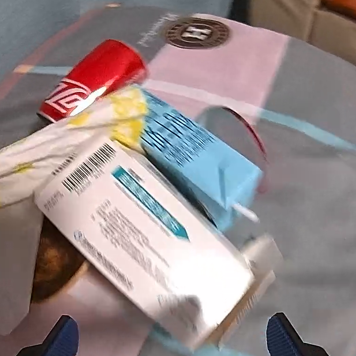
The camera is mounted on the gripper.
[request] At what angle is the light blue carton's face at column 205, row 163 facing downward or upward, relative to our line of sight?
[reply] 31° upward
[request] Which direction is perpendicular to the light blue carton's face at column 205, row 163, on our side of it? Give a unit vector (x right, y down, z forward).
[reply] x=-0.02, y=-0.47, z=-0.88
